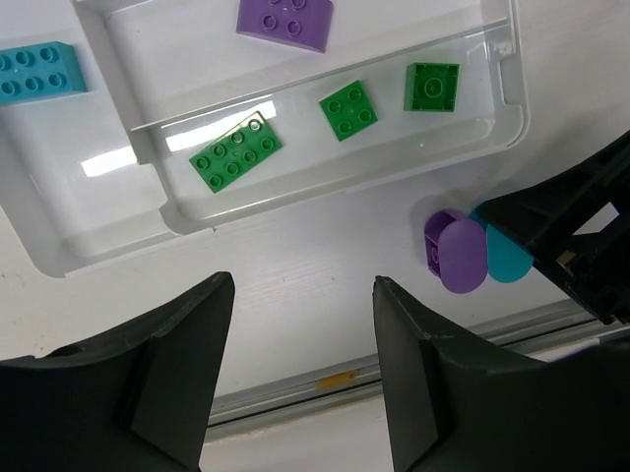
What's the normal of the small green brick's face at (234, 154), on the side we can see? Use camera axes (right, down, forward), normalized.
x=0.06, y=0.27, z=-0.96
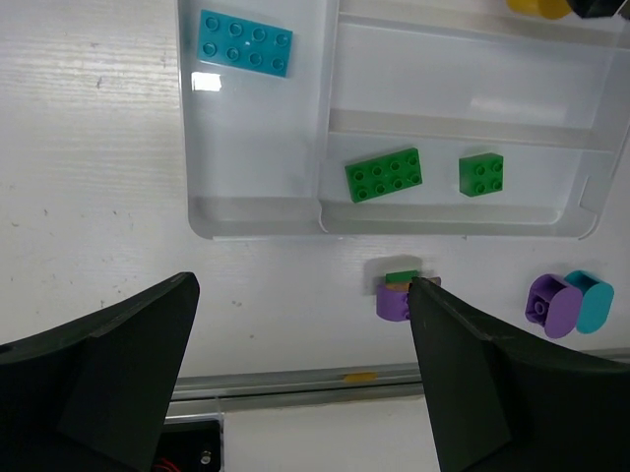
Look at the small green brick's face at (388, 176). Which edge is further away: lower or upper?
the lower edge
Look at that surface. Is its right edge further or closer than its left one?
further
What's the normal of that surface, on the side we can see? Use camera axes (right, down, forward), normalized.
x=0.19, y=0.32, z=-0.93
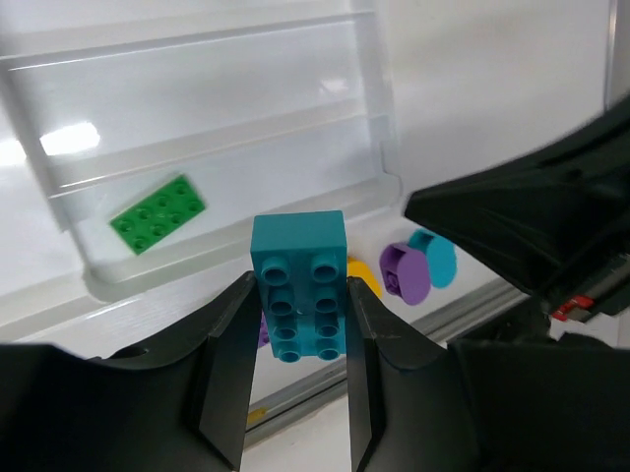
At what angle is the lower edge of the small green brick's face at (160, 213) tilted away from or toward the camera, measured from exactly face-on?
away from the camera by 7°
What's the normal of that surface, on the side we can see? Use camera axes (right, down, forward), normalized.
x=0.45, y=0.17, z=-0.88
